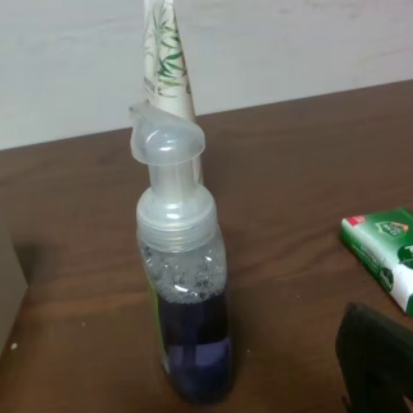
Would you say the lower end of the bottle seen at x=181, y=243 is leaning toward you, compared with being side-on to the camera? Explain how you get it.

Ends: lower x=206, y=403; upper x=159, y=100
Axis, upper to lower (right, down, forward): x=0.12, y=0.92, z=0.38
Result: no

